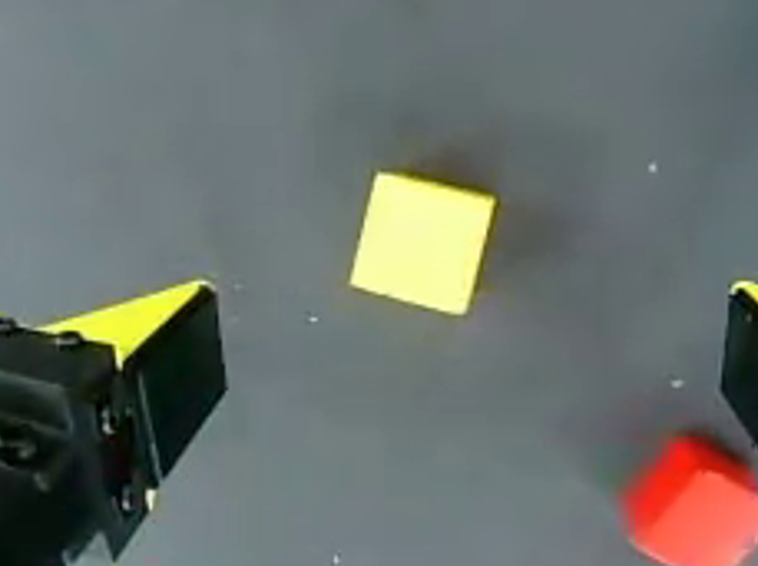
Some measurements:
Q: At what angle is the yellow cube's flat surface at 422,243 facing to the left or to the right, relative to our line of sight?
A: 8° left
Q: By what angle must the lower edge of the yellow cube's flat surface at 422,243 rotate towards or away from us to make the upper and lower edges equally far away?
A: turn it 5° towards us
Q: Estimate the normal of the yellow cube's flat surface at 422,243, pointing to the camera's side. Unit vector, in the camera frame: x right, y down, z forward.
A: x=-0.20, y=0.14, z=-0.97
